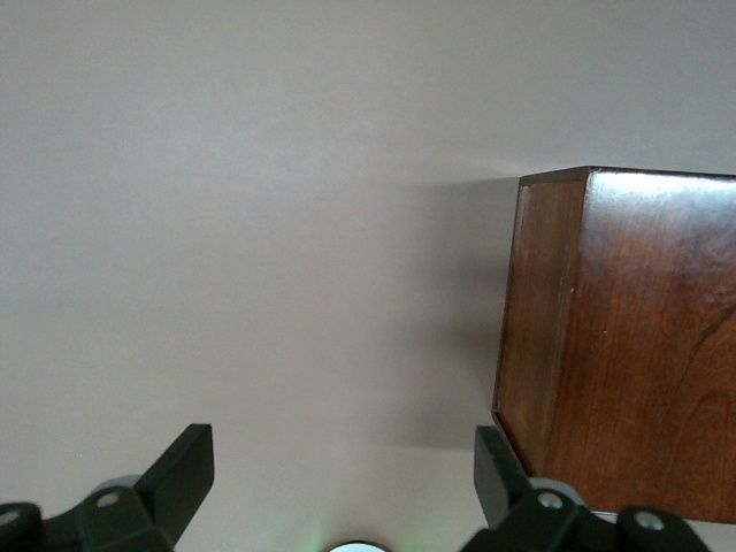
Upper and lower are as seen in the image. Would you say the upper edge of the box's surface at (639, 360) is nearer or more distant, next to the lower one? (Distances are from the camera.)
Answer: nearer
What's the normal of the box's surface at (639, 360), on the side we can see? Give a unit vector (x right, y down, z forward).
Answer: [-0.04, 0.16, -0.99]
